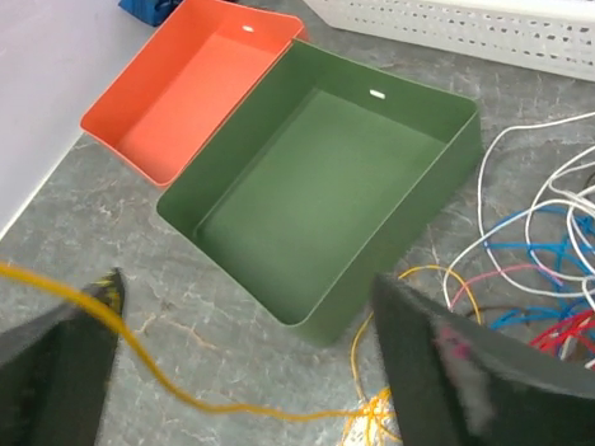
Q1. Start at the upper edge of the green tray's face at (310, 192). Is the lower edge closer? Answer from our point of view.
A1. yep

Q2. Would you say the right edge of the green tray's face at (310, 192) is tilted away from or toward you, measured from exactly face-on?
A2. toward

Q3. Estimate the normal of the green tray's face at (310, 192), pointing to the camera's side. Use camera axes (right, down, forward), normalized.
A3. [-0.36, -0.44, -0.82]

